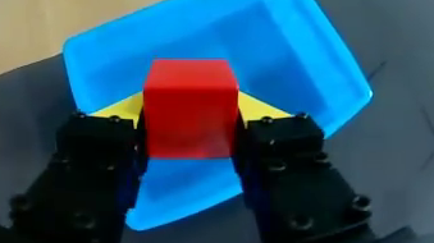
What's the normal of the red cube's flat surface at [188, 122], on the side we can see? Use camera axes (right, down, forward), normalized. (0.10, 0.57, -0.82)
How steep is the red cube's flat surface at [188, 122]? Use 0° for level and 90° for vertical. 41°
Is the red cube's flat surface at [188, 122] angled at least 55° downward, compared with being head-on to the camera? no
